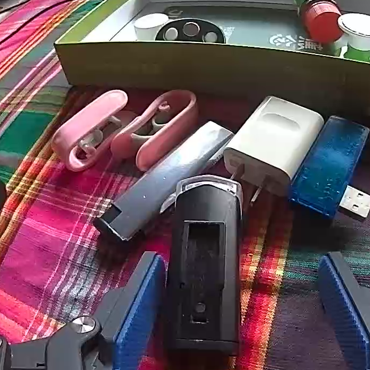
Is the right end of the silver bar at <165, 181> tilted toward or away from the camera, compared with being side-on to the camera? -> away
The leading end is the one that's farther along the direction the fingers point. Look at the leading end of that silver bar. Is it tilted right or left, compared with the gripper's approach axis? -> right
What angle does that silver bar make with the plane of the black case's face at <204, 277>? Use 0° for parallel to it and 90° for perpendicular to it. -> 2°
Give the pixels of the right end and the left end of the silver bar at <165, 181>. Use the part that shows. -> <227, 126> and <104, 238>
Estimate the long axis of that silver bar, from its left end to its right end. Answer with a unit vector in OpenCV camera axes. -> x=0.68, y=-0.64, z=0.35
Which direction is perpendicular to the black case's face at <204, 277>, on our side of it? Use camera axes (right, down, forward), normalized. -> x=-0.12, y=-0.54, z=-0.84
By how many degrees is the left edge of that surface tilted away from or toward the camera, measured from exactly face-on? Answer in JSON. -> {"direction": "away", "degrees": 4}
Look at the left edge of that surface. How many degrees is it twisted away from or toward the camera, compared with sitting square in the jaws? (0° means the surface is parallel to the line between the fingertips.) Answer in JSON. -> {"direction": "toward", "degrees": 1}
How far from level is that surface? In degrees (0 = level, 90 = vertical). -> 6°
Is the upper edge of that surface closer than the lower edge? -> no
